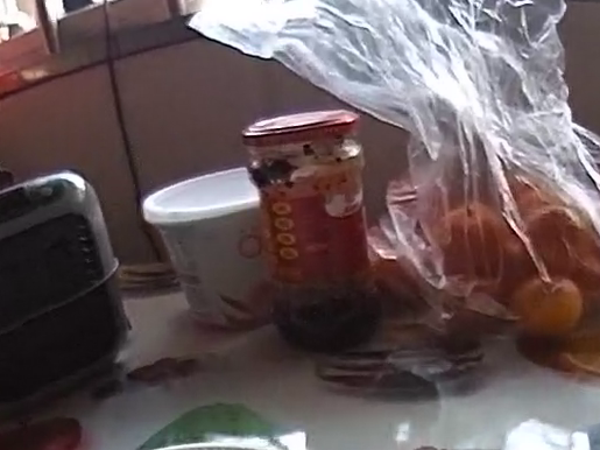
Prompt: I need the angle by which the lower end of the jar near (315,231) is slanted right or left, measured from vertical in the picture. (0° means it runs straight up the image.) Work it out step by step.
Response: Ends: lower (336,350); upper (294,113)
Result: 10° right

